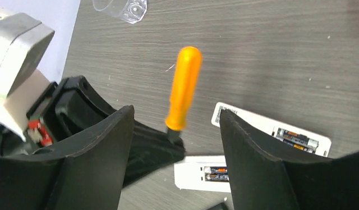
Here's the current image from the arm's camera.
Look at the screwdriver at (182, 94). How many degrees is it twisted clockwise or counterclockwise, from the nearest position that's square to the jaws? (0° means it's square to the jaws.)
11° CW.
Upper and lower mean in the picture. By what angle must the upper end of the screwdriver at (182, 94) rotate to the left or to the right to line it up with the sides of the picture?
Turn it 12° left.
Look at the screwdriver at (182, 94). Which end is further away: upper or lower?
Lower.
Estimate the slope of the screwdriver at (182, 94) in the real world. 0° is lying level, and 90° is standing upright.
23°.
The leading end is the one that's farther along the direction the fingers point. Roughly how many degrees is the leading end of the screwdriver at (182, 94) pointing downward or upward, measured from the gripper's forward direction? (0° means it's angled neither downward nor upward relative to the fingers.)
67° up.
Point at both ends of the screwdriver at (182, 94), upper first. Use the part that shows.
(192, 46) and (171, 142)
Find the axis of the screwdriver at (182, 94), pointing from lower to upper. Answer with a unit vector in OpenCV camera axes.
x=0.18, y=-0.83, z=-0.52
